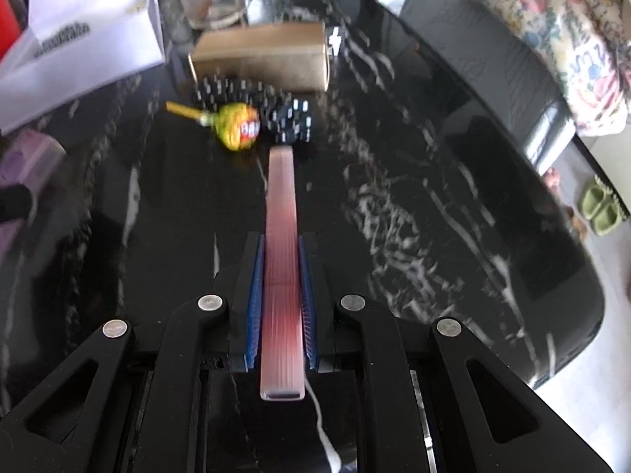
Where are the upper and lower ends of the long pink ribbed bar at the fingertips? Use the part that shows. 282,147 and 279,400
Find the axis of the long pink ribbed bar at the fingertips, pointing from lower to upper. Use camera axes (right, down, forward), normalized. [-0.05, -0.86, 0.50]
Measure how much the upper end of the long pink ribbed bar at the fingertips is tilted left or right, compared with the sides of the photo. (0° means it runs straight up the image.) right by 1°
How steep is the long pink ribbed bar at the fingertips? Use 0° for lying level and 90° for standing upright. 3°
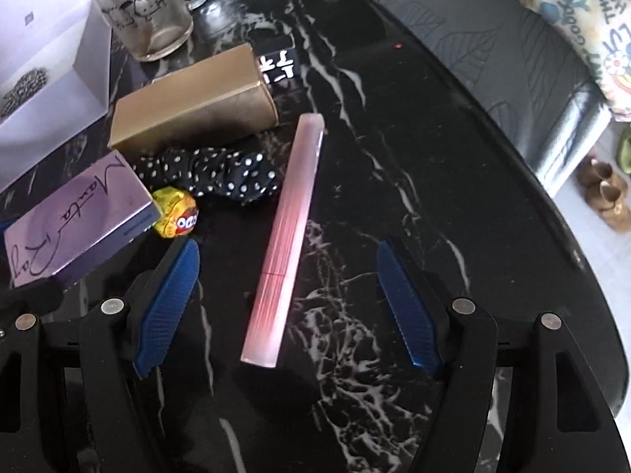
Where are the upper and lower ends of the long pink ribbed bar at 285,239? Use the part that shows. 311,112 and 258,365
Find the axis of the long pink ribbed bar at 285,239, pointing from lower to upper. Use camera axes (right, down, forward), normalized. [0.15, -0.93, 0.34]
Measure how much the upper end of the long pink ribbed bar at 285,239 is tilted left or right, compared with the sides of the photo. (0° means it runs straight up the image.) right by 12°
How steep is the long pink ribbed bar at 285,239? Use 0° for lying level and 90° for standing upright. 1°
